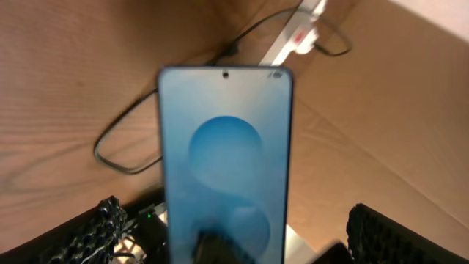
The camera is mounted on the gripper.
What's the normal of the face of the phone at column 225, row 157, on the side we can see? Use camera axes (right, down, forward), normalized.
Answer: [0.01, 0.26, -0.97]
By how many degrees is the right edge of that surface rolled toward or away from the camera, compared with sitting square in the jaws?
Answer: away from the camera by 1°
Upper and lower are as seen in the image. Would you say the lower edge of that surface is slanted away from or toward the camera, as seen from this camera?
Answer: away from the camera
